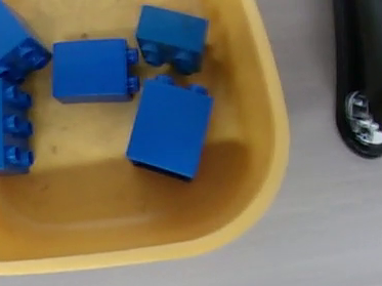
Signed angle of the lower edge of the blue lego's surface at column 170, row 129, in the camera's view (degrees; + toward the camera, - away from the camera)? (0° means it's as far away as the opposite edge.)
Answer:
12
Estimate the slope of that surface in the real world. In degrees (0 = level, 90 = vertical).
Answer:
1 degree
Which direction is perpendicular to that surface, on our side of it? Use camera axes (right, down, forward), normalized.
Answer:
[0.01, -0.17, -0.98]
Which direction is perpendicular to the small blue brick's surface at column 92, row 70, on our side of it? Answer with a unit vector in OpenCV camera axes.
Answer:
[0.00, -0.03, -1.00]
